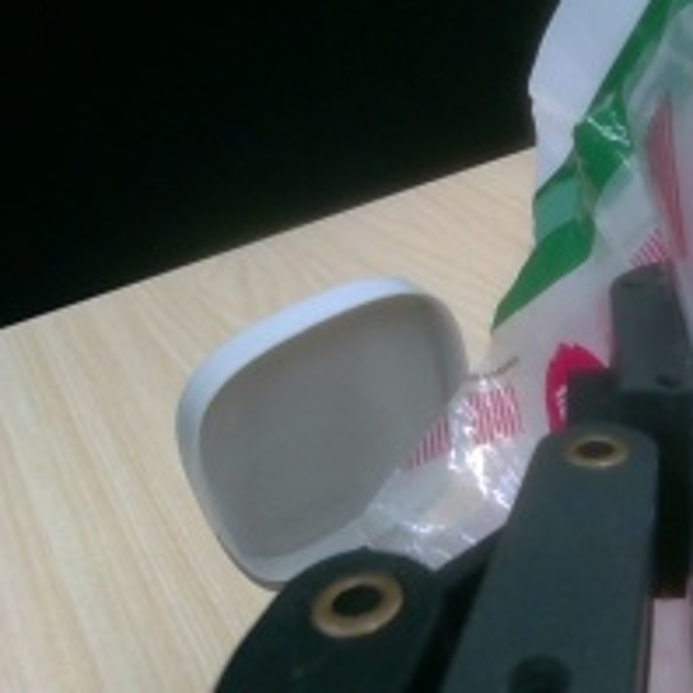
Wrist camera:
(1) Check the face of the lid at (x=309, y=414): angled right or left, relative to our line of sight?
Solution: right
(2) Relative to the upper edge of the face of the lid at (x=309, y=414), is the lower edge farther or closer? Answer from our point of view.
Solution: farther
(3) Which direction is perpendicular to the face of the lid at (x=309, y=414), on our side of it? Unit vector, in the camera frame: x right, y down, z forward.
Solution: [0.54, 0.48, -0.69]
